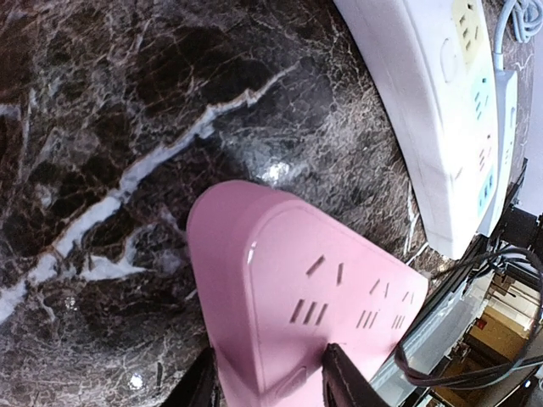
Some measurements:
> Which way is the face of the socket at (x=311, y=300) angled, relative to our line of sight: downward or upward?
downward
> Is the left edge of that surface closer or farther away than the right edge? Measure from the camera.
closer
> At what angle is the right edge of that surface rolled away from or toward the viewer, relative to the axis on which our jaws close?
away from the viewer by 38°
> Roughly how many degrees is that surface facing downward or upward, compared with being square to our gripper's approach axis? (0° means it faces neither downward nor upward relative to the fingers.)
upward by 8°
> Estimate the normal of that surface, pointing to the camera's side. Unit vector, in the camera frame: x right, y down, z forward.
(0.63, 0.20, -0.75)
